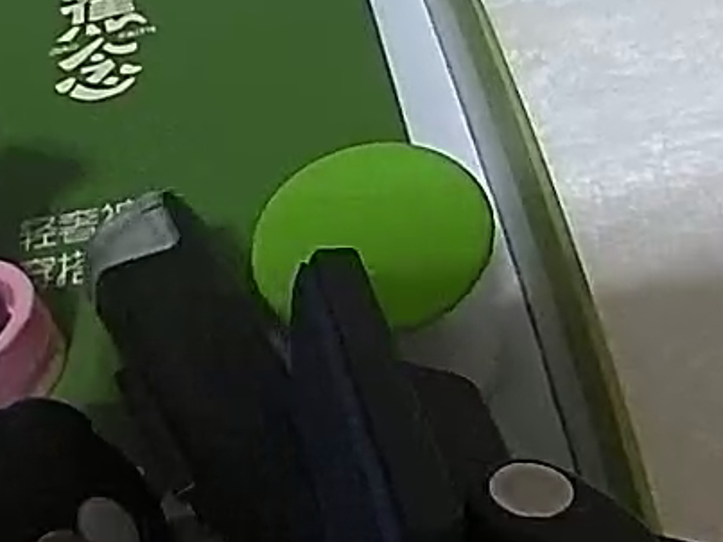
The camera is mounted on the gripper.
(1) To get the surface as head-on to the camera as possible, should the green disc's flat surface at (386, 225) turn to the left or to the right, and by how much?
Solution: Turn it 9° right.
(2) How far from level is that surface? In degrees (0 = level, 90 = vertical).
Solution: 3°.
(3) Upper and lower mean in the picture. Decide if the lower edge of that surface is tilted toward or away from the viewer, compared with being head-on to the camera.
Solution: Toward.
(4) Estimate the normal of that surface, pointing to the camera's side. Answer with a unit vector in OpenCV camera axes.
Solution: (-0.14, -0.55, -0.83)
